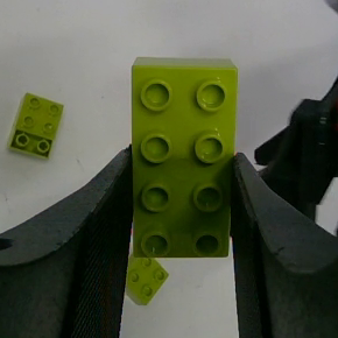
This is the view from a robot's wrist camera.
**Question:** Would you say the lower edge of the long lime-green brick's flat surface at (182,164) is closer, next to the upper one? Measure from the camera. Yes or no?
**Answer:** no

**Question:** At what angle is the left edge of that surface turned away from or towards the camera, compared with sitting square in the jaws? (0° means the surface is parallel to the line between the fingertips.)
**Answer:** towards by 3°

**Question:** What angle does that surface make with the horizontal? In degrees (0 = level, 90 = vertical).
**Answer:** 42°

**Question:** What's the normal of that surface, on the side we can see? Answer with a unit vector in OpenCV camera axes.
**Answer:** (-0.02, 0.32, -0.95)

